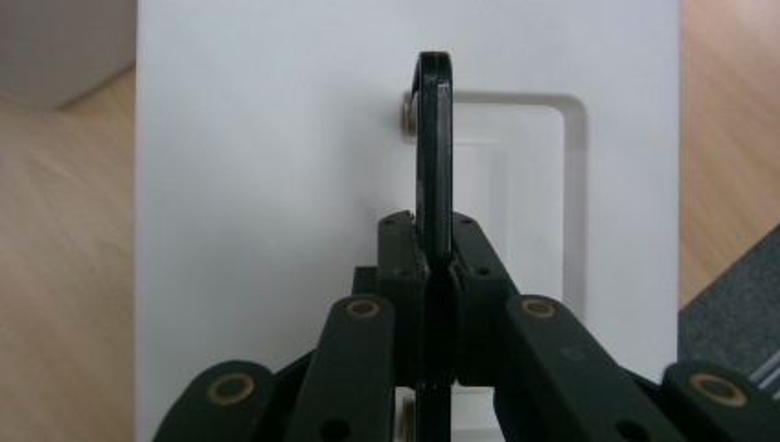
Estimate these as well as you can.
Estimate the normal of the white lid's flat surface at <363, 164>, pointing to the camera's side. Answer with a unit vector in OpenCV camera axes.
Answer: (0.10, 0.01, -1.00)
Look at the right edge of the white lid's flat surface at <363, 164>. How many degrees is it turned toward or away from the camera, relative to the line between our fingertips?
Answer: 5 degrees away
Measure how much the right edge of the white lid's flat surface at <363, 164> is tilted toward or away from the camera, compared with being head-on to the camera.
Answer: 2 degrees away
